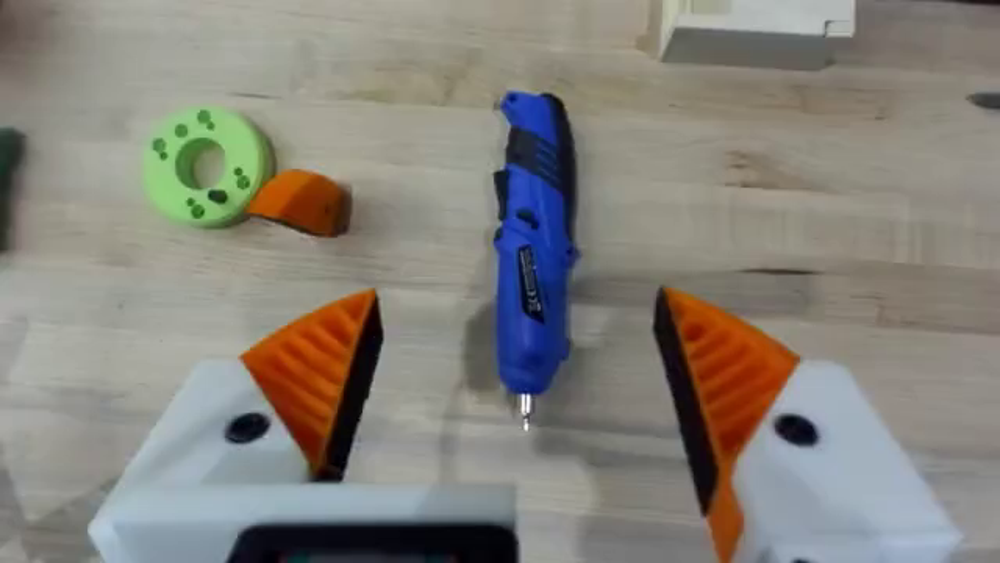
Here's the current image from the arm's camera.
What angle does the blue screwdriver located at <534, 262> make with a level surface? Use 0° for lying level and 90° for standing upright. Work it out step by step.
Ends: upper <544, 92>; lower <524, 430>
Axis, lower to upper (right, down, forward): x=0.06, y=-0.99, z=0.11
Up: x=-0.06, y=-0.06, z=-1.00
Result: 3°

